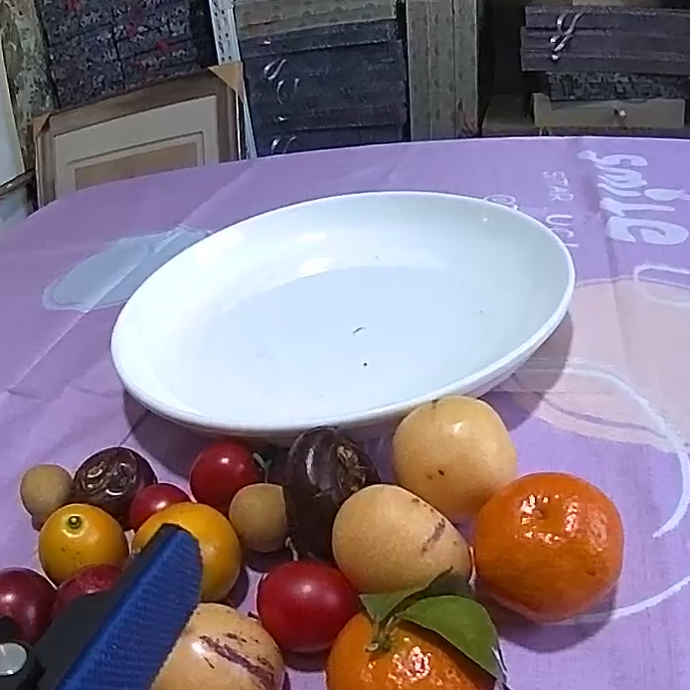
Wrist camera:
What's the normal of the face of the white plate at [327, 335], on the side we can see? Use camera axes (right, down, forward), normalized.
(-0.17, -0.83, -0.53)
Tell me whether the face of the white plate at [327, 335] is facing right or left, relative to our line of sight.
left
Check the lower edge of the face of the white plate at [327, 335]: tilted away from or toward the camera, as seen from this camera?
toward
